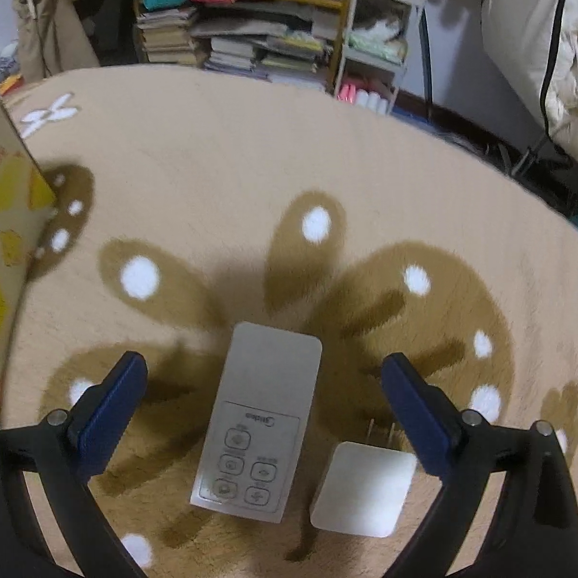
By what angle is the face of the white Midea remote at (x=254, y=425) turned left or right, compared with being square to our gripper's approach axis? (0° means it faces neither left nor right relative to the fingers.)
right by 2 deg

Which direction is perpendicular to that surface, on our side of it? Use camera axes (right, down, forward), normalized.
[0.11, -0.35, -0.93]

